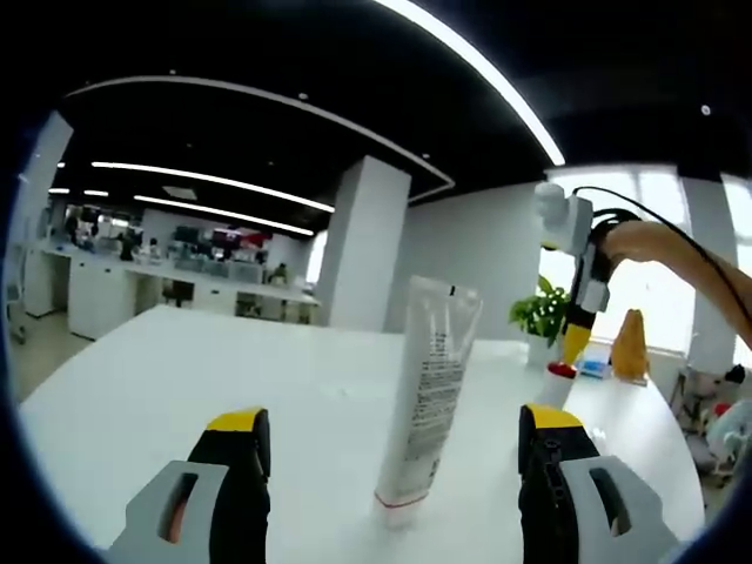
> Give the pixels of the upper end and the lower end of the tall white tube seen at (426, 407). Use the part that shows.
(451, 281) and (390, 527)
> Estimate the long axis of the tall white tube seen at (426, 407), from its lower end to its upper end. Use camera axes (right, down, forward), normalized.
[0.19, -0.98, 0.11]
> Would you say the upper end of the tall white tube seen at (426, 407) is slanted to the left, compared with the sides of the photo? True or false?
False
